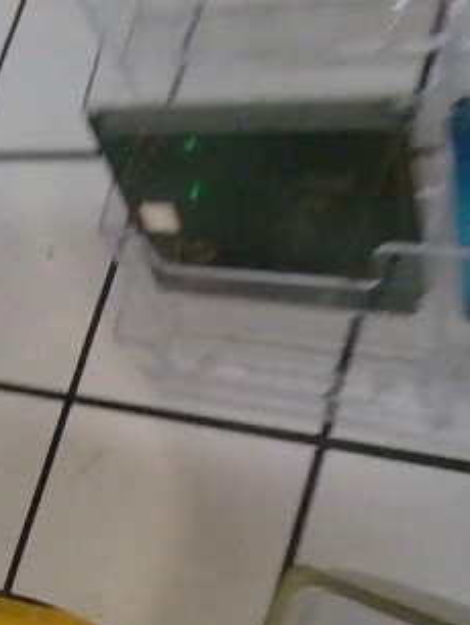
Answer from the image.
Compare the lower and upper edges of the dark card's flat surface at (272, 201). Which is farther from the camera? The lower edge.
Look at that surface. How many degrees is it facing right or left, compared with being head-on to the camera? Left by 29°.
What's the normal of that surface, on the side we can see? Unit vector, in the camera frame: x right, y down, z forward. (-0.45, 0.58, -0.68)
